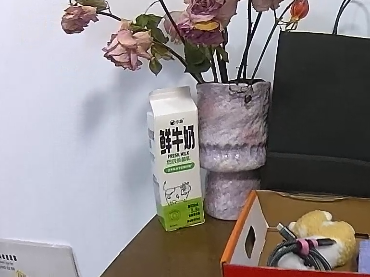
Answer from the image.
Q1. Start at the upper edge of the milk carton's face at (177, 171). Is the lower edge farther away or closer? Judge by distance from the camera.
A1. farther away

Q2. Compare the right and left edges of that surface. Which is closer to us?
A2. left

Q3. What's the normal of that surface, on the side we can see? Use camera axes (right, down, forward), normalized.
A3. (0.26, 0.16, -0.95)

